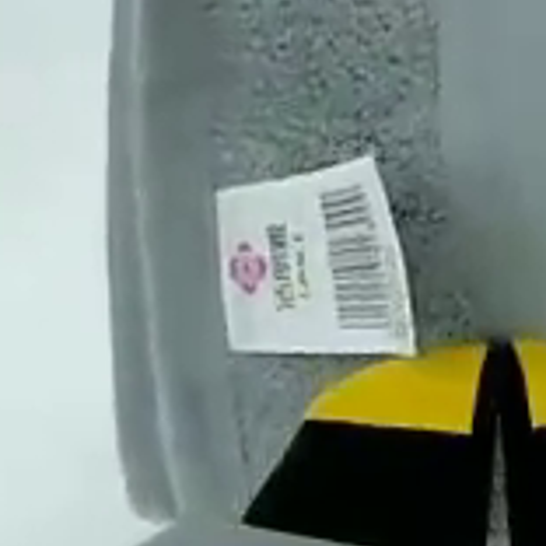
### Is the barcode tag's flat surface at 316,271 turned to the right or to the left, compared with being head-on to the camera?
To the left.

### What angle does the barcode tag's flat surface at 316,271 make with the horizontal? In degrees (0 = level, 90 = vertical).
6°.

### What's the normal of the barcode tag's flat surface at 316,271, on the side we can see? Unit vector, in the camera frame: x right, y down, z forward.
[-0.50, 0.08, -0.86]

